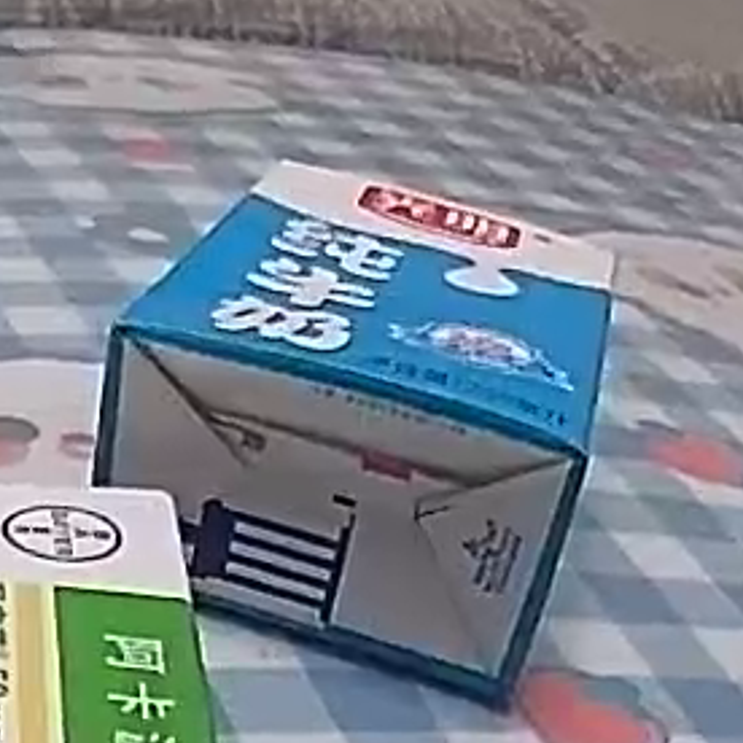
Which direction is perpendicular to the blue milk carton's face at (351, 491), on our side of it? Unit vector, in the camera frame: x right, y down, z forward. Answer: [-0.18, 0.31, -0.93]
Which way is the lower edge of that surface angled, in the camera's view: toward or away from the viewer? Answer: Away
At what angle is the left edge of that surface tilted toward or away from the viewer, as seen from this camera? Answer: Away by 12 degrees
